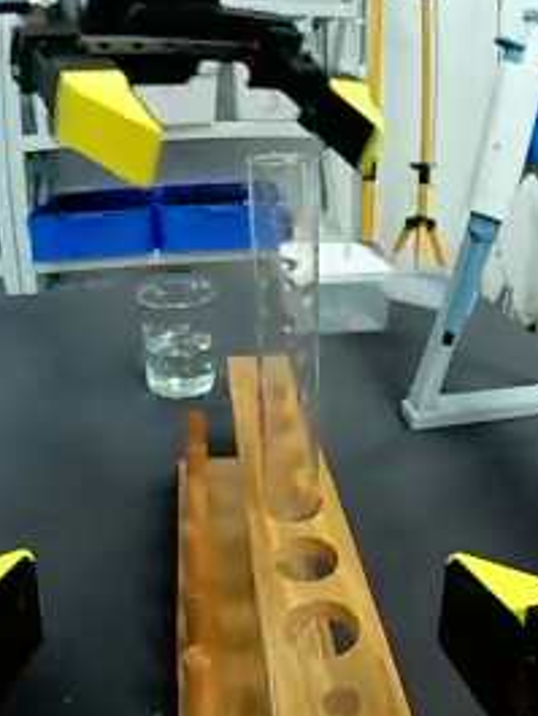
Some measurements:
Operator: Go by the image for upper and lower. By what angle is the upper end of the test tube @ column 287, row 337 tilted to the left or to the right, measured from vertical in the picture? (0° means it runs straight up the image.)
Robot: 1 degree left
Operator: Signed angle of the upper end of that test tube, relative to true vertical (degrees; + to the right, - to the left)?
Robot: -2
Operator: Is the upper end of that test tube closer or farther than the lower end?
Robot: closer
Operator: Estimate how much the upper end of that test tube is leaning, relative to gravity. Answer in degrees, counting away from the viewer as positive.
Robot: 4
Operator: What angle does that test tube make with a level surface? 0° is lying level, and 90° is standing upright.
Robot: 86 degrees
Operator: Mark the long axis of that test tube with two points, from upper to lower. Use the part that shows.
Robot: column 282, row 154 and column 289, row 520
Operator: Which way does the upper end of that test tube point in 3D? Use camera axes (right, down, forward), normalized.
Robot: x=-0.03, y=-0.94, z=-0.35
